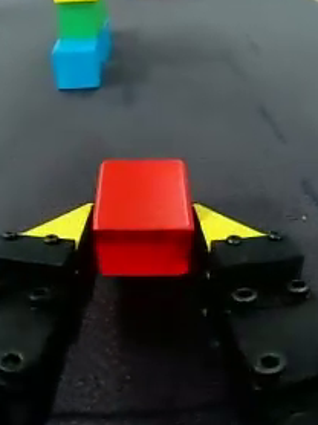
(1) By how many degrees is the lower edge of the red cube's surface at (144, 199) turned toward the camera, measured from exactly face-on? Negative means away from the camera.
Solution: 41
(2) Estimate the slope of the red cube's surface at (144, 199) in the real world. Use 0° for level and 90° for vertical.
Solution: 1°.
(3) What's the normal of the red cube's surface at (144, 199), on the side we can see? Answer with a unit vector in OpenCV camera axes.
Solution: (0.02, -0.62, -0.78)
